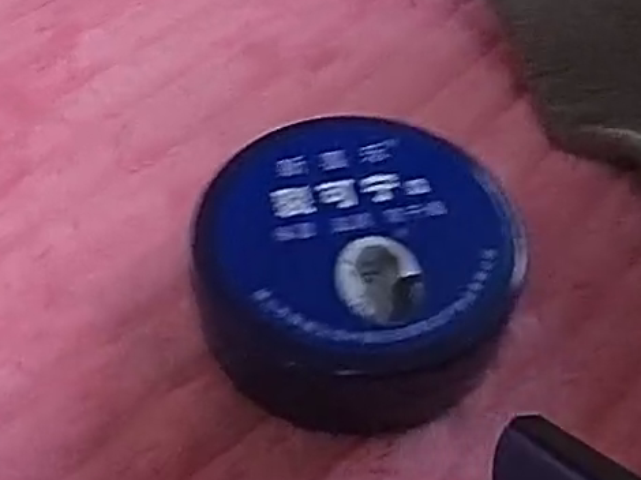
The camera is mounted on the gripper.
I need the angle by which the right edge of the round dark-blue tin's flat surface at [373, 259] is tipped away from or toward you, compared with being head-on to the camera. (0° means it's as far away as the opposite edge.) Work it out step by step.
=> Normal (right, down, forward): x=0.05, y=-0.62, z=-0.78
Result: 7° away from me
